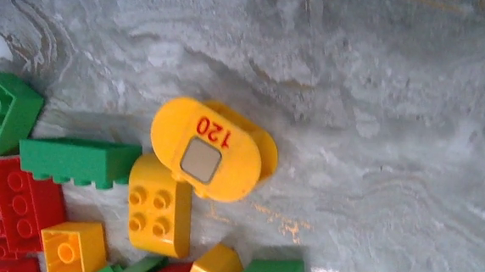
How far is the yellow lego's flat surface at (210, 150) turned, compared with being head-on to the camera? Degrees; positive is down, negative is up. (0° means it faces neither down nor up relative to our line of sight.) 5
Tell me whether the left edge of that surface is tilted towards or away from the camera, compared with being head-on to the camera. Away.
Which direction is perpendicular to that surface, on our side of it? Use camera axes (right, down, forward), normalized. (-0.36, 0.03, -0.93)
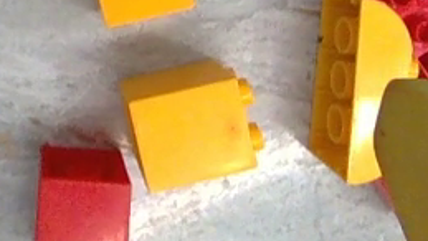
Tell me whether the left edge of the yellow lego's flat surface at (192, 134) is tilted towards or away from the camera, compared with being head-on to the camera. Towards.
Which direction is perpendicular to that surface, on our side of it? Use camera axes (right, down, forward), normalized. (0.22, 0.26, -0.94)
